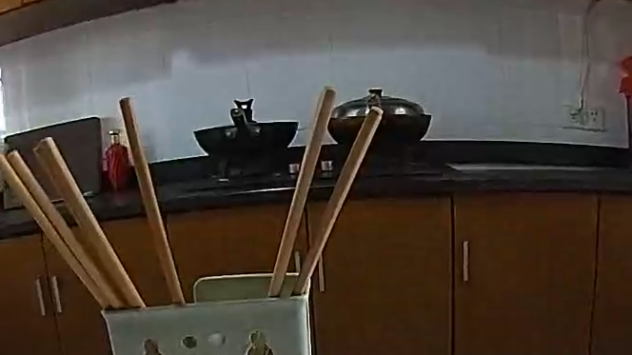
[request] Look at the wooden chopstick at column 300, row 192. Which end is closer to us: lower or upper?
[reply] The upper end
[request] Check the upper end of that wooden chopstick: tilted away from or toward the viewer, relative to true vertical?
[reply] Toward the viewer
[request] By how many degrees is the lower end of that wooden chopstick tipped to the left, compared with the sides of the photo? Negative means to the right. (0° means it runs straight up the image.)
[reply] 15
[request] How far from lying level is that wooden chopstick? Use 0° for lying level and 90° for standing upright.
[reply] 65 degrees
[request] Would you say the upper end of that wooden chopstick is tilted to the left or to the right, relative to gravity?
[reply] To the right
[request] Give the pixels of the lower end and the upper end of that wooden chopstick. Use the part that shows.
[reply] column 272, row 297 and column 330, row 88
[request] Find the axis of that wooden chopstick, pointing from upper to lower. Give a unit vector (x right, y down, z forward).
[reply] (-0.25, 0.90, 0.34)
